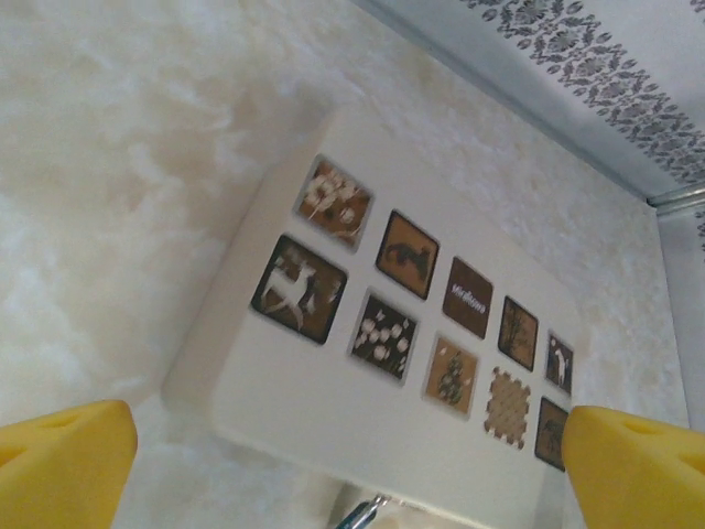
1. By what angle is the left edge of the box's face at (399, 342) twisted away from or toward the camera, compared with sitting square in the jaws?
Toward by 35°
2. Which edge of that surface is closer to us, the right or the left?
Left
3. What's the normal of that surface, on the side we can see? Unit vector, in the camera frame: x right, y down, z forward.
[0.59, -0.20, -0.78]
